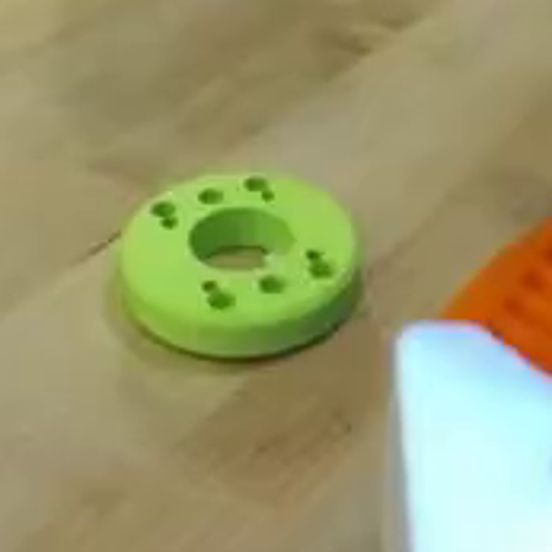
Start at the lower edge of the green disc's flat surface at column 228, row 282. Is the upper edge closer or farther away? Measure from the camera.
Farther away
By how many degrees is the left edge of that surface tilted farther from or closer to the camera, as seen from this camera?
4 degrees farther
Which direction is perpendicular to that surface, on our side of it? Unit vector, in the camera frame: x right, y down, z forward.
(-0.02, -0.75, -0.66)
